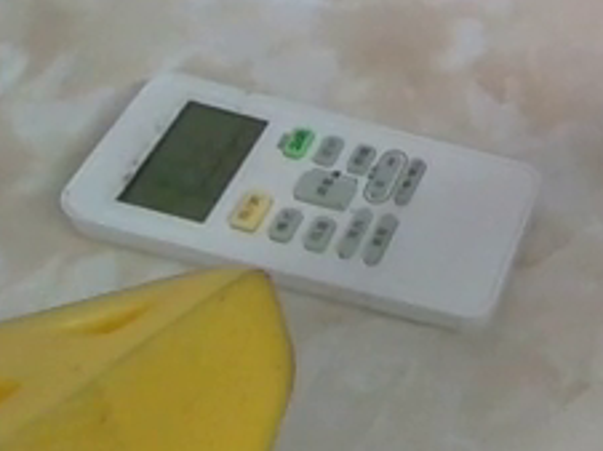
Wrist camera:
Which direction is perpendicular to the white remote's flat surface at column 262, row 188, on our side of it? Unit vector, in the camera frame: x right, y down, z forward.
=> (-0.16, -0.48, -0.86)
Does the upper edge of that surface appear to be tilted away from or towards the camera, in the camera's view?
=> away from the camera
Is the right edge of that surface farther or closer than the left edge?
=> closer
